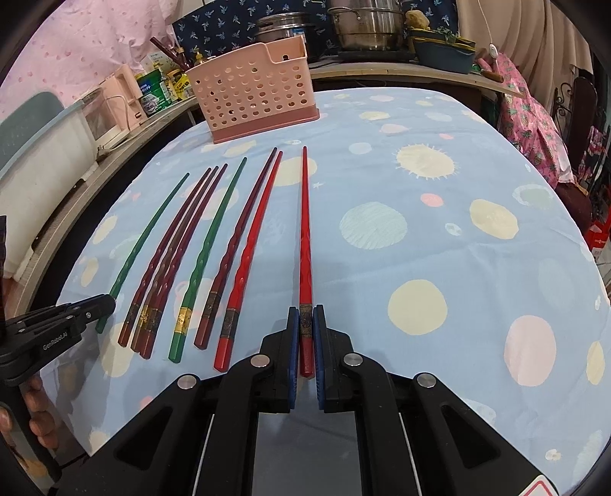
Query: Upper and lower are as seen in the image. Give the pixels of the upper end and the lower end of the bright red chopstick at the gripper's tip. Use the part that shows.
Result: (304, 146) and (306, 378)
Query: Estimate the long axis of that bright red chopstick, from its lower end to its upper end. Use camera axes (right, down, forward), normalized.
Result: x=-0.01, y=-0.73, z=0.68
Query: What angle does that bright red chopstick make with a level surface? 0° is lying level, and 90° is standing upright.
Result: 3 deg.
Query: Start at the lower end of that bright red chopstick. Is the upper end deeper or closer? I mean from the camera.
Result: Deeper.
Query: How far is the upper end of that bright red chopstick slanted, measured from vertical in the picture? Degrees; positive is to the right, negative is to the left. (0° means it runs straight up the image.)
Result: 0
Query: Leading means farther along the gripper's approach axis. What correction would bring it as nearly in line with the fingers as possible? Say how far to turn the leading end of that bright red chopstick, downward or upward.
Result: Turn it 34 deg down.
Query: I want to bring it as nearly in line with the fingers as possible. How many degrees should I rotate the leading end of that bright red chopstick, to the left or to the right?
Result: Turn it 1 deg right.
